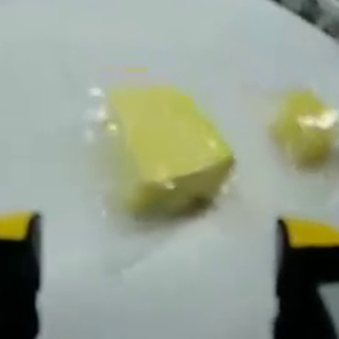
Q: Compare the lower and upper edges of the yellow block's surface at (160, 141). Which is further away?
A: upper
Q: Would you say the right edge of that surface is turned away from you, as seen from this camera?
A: yes
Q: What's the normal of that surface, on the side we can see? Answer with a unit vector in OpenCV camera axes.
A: (0.30, -0.60, -0.74)
